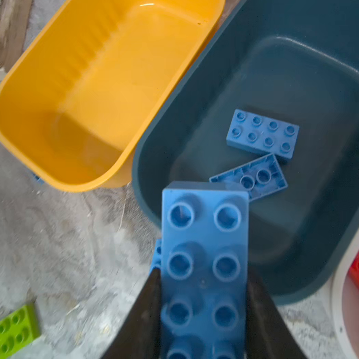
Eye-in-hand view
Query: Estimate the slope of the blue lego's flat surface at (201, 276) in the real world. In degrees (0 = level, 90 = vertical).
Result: 12°.
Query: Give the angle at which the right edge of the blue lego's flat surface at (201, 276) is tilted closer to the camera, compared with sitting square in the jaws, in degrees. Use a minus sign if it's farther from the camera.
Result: 4
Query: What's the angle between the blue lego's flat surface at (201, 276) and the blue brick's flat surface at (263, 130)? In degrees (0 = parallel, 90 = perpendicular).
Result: 13°.
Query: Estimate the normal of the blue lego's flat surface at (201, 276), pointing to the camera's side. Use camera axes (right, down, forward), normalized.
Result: x=-0.16, y=0.03, z=-0.99
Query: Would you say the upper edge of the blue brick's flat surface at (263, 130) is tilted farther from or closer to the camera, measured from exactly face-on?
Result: Farther.
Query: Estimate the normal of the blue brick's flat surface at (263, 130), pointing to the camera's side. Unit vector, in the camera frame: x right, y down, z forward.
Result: x=-0.24, y=-0.18, z=-0.95
